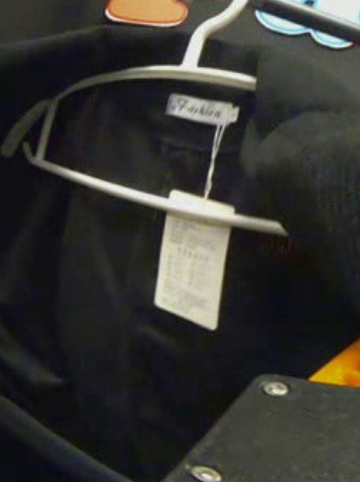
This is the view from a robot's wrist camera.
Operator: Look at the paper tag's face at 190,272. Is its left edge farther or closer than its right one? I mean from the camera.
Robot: Farther.
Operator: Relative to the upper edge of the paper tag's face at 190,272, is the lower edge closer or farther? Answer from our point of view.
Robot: Farther.
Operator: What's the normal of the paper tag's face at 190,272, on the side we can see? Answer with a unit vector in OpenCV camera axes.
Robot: x=-0.57, y=0.12, z=-0.81
